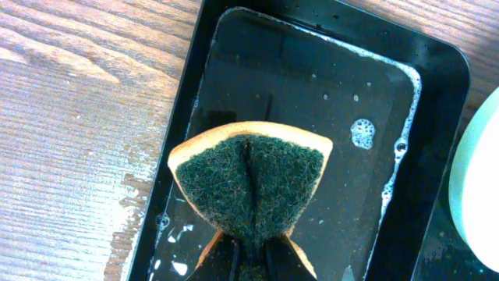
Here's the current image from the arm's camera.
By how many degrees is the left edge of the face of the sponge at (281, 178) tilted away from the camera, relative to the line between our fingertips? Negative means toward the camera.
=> 2
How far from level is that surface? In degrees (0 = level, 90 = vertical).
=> 21°
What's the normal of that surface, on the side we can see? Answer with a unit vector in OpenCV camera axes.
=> (-0.03, -0.28, -0.96)
